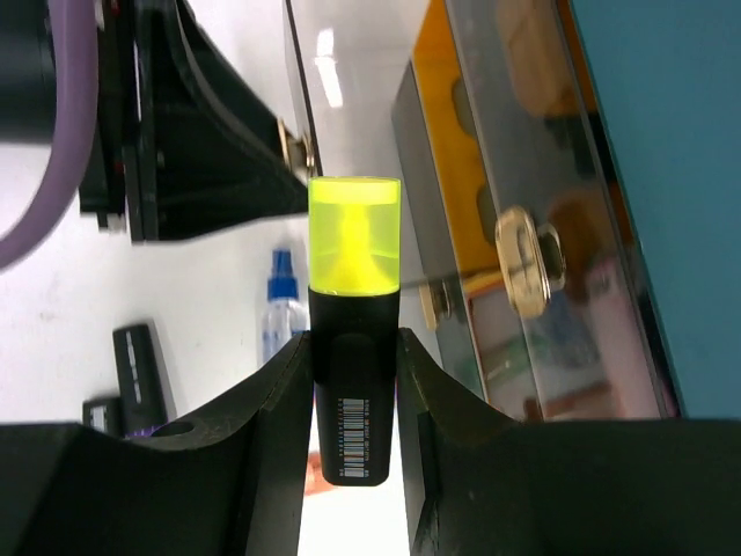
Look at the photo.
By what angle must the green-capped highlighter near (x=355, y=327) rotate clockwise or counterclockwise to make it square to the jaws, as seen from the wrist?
turn it CCW by 3 degrees
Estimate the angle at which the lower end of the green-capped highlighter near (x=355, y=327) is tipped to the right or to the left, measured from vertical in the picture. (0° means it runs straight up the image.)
left by 1 degree
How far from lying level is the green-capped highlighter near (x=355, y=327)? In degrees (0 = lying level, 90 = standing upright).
29 degrees
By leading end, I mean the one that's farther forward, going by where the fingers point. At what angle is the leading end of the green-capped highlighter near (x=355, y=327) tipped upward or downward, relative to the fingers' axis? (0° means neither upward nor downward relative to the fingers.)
up by 60 degrees
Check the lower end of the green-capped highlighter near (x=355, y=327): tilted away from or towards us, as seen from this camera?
away
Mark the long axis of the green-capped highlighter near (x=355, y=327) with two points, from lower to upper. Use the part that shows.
(x=352, y=486) and (x=357, y=177)
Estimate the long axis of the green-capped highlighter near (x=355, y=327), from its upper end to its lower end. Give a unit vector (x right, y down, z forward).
[-0.03, 0.94, 0.33]
